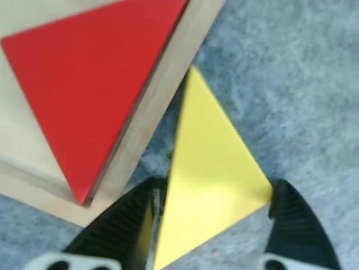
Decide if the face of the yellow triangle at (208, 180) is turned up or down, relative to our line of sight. down
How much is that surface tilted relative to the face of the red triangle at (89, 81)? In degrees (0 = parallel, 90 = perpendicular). 1 degree
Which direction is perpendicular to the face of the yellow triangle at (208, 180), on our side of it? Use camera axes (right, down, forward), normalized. [-0.02, 0.32, -0.95]
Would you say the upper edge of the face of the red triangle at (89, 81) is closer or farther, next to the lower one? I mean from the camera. closer
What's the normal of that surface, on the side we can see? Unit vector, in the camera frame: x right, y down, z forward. [-0.03, 0.32, -0.95]
